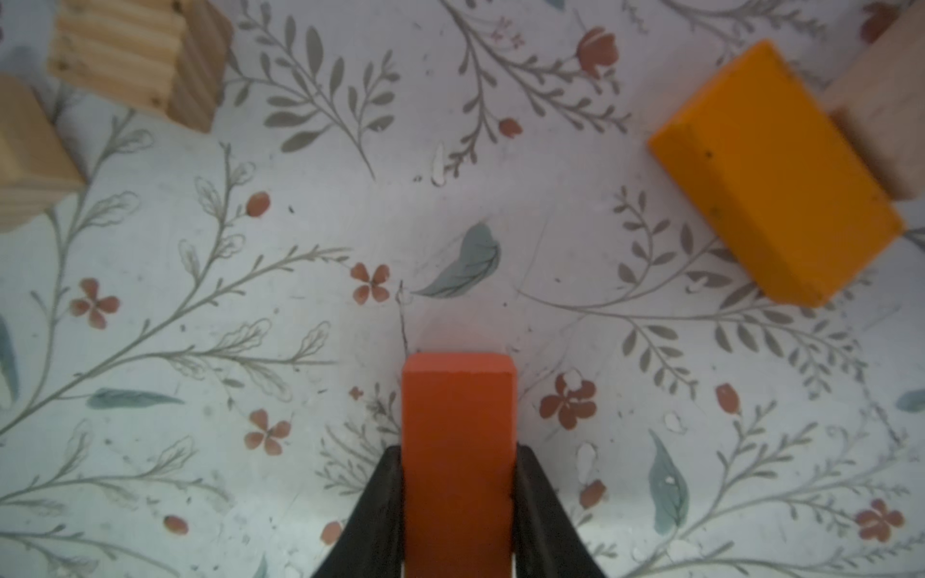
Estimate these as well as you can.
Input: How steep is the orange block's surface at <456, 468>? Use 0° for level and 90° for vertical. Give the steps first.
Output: Normal (right, down, forward): (0.00, 0.08, -1.00)
Up: (0.00, 0.11, -0.99)
Result: 2°
